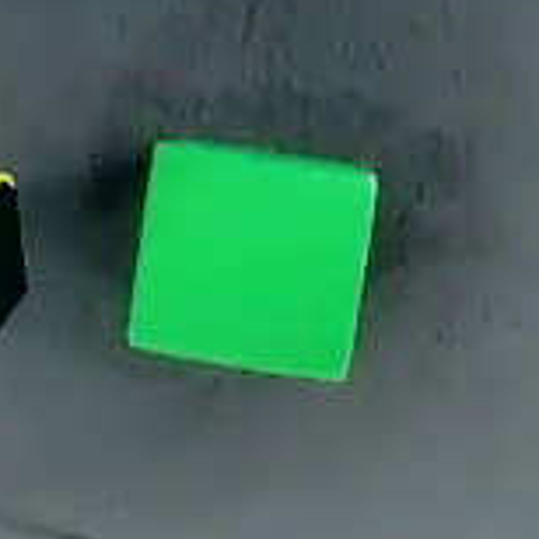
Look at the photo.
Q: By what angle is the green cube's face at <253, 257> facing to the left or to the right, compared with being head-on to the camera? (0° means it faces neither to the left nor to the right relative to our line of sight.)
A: to the left by 3 degrees
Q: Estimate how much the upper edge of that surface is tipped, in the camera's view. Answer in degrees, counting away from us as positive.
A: -10
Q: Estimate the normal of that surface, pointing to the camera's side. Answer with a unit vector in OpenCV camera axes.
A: (-0.02, 0.19, -0.98)
